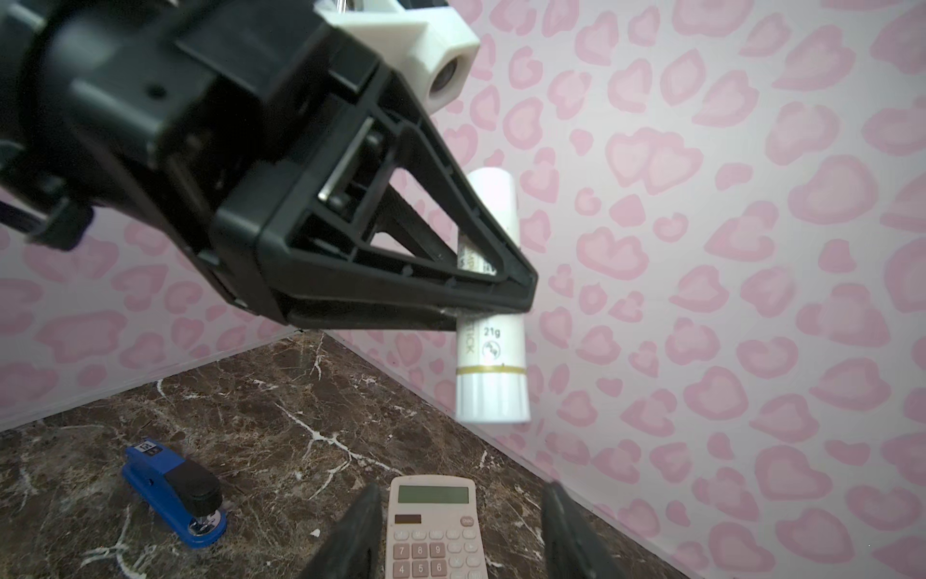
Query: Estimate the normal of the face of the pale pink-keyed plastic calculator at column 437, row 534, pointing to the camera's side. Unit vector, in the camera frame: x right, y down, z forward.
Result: [0.27, -0.86, -0.43]
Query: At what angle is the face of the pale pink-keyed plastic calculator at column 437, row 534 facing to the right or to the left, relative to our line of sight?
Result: 15° right.
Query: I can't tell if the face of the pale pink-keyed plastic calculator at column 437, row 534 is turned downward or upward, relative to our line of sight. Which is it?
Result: Up.
